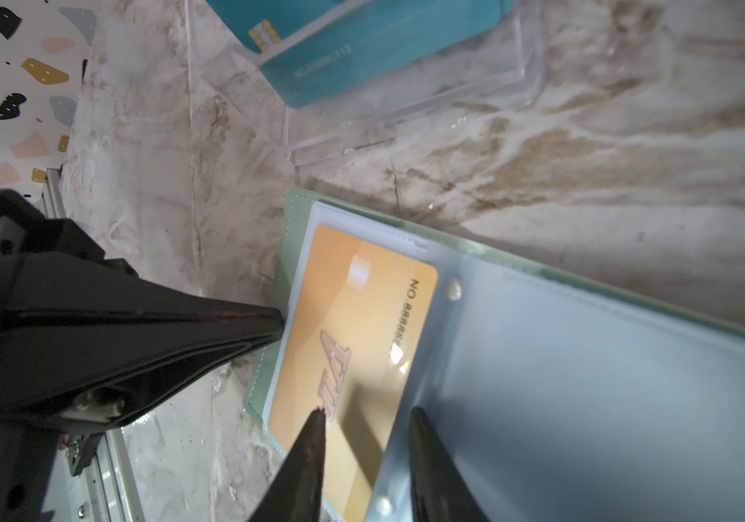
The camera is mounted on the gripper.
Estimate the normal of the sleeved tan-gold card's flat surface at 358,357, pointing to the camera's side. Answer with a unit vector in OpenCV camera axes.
x=-0.58, y=-0.08, z=-0.81
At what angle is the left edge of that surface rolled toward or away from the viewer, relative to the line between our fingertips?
37° away from the viewer
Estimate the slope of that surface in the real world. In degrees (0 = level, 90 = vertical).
4°
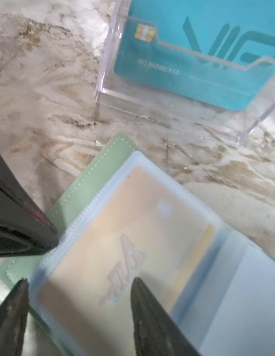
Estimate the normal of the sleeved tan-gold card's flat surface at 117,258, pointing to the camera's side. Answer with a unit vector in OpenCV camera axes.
x=0.26, y=-0.32, z=-0.91
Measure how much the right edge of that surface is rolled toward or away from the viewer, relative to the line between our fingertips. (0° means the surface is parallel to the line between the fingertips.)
1° toward the viewer
